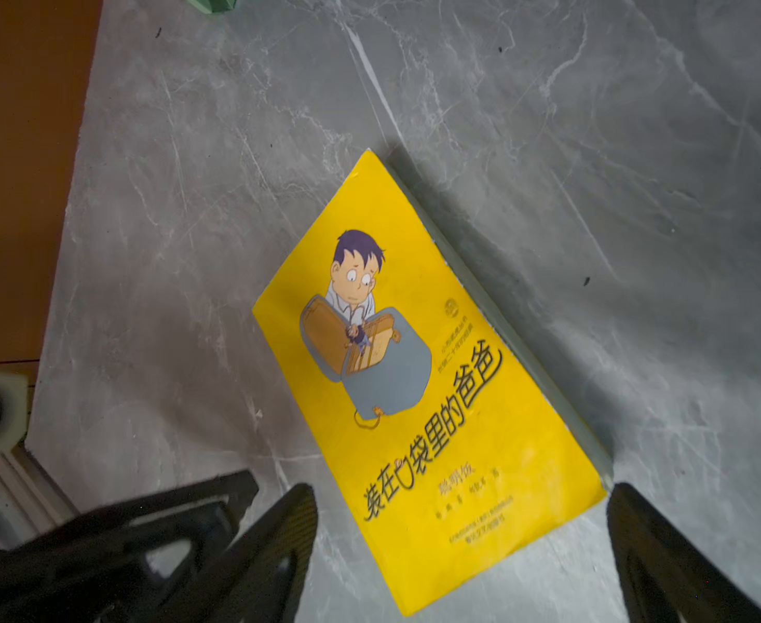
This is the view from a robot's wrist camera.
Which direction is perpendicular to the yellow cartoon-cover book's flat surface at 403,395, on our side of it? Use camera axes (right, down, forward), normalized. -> [-0.63, 0.01, -0.77]
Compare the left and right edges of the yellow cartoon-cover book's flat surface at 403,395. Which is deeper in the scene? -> left
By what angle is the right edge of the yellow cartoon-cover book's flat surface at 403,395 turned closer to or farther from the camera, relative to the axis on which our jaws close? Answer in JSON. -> {"direction": "closer", "degrees": 27}
